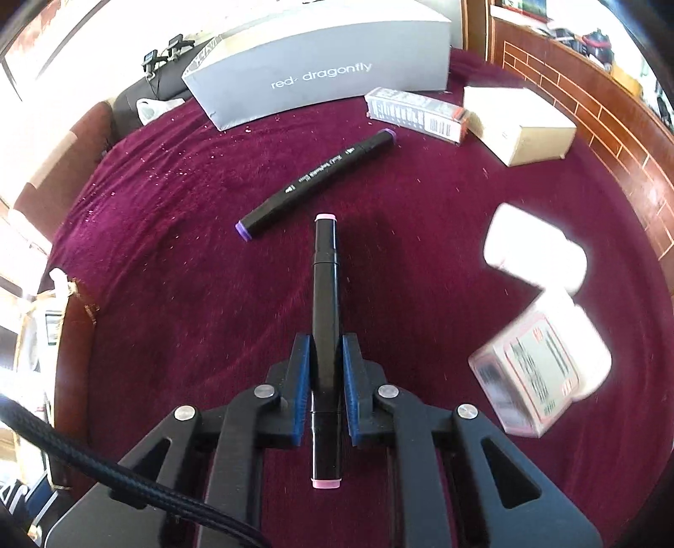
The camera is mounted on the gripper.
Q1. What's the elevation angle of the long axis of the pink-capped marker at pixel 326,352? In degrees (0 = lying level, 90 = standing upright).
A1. 1°.

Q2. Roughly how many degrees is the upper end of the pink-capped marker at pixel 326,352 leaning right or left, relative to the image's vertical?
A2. 0°.

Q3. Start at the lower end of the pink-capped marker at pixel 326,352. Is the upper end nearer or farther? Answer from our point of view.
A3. Farther.

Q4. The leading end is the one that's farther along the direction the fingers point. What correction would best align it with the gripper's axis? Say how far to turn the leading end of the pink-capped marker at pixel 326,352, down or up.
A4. Turn it down by 47°.

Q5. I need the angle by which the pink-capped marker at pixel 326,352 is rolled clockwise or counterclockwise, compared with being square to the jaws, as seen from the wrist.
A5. 0°.

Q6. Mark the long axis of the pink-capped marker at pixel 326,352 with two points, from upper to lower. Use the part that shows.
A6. 325,213 and 325,489

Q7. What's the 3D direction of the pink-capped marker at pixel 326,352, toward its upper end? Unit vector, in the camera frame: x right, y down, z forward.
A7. [-0.02, -0.87, 0.48]

